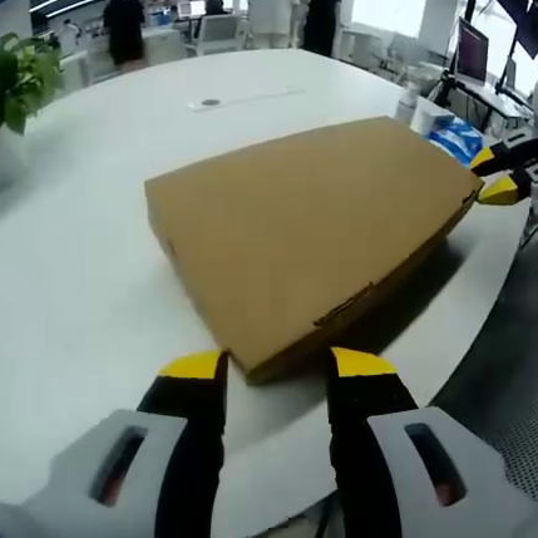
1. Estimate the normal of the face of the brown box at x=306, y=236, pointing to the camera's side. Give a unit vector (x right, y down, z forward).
x=0.05, y=-0.52, z=-0.85
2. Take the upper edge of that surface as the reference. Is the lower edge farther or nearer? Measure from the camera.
Nearer.
